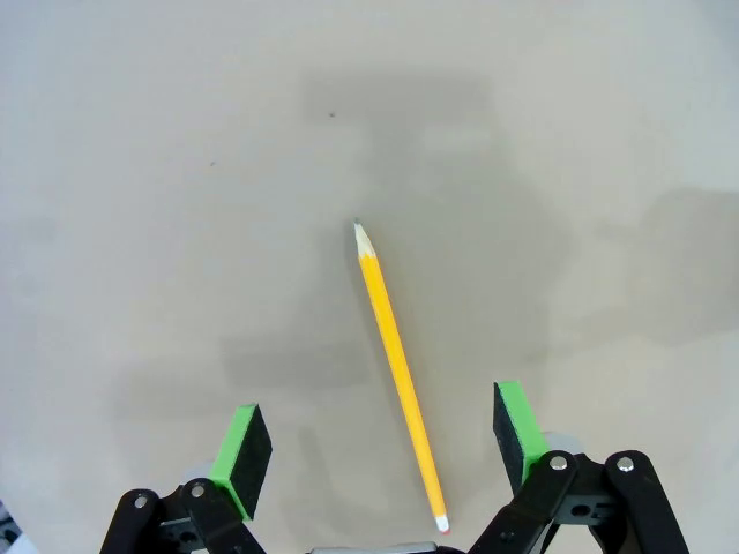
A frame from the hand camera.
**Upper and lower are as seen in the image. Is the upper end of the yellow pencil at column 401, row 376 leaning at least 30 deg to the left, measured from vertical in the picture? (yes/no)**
No.

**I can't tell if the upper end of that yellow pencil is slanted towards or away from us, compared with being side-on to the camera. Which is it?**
Towards.

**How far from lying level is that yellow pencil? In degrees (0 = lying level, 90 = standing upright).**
1 deg.

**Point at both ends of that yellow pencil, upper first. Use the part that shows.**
column 357, row 220 and column 446, row 532

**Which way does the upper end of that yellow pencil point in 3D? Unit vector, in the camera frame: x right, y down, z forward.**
x=-0.27, y=-0.93, z=-0.24

